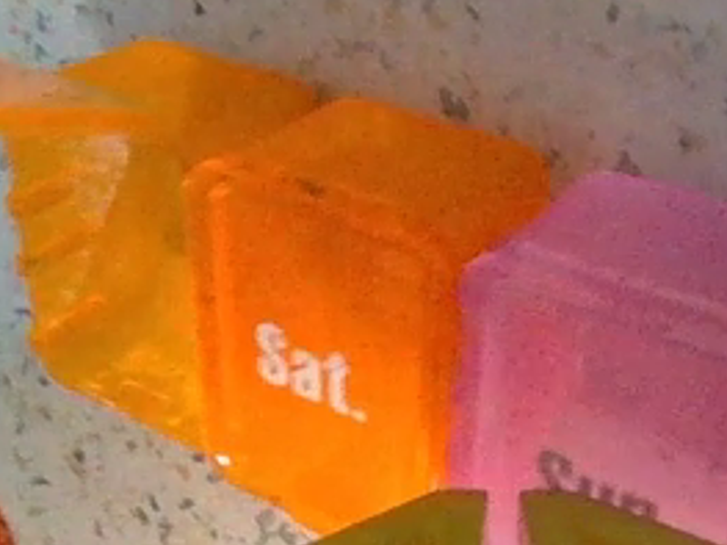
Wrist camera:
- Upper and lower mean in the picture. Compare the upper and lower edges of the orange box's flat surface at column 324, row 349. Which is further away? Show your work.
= Normal (right, down, forward): (-0.51, 0.26, -0.82)
Result: the lower edge
